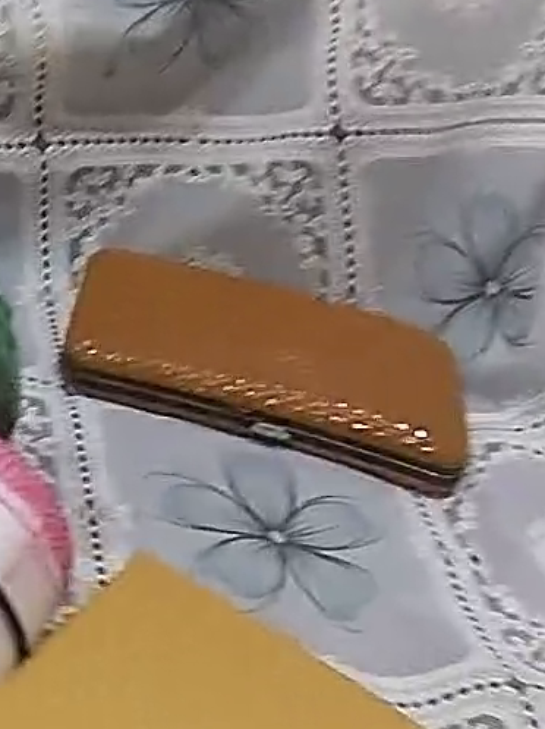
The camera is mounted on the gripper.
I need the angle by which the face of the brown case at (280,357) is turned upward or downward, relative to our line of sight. 53° upward
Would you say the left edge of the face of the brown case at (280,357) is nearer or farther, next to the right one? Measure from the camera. nearer
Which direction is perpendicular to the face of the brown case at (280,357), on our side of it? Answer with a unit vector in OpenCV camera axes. [0.23, -0.77, -0.60]
